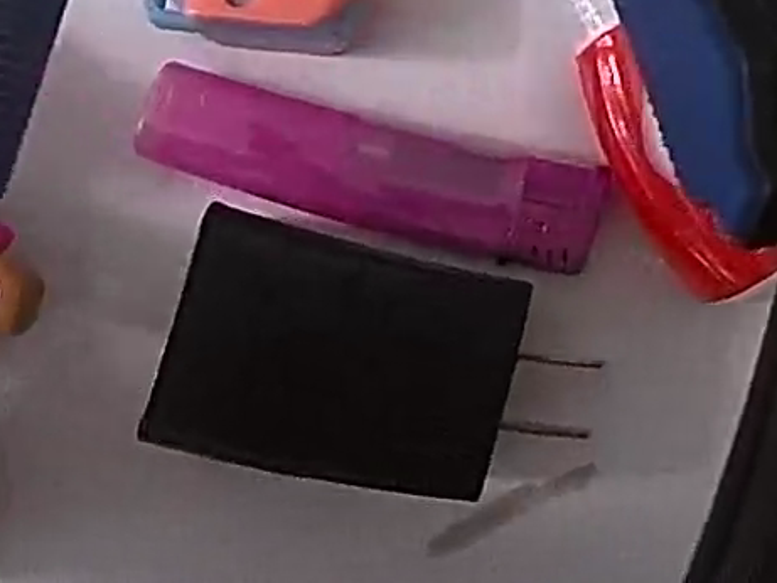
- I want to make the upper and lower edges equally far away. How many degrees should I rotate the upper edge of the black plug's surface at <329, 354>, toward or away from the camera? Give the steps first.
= Normal (right, down, forward): [0.06, 0.01, -1.00]
Result: Turn it away from the camera by 4°
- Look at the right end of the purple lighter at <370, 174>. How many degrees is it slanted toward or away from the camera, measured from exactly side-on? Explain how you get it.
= Ends: right <600, 230>; left <145, 98>
Axis, left to right (right, down, forward): [0.95, 0.31, -0.05]
Result: Toward the camera by 6°
